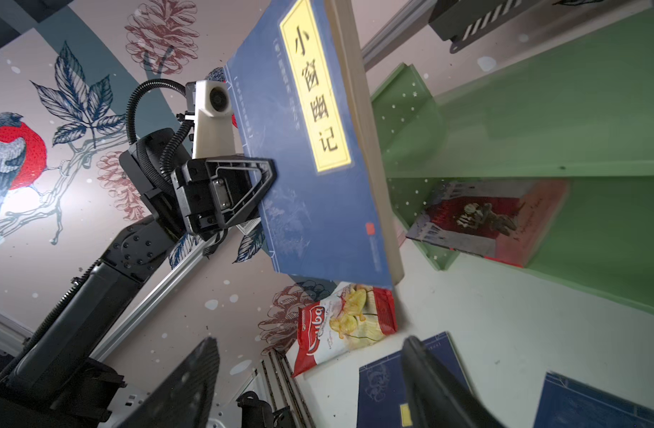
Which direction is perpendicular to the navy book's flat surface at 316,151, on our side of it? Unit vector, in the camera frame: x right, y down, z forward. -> [-0.63, 0.27, -0.72]
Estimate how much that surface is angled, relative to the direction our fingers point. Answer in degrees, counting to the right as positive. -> -43
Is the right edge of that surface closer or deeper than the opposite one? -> closer
